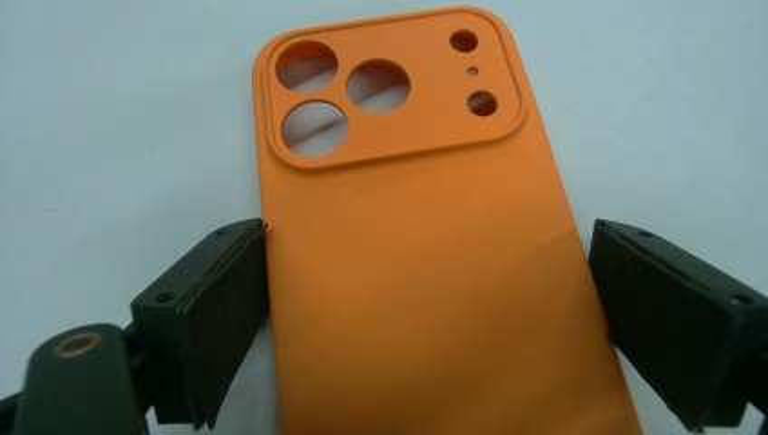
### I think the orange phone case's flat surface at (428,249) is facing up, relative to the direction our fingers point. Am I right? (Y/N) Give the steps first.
Normal (right, down, forward): x=-0.02, y=-0.25, z=-0.97
Fingers: x=0.00, y=-0.30, z=0.95
Result: Y

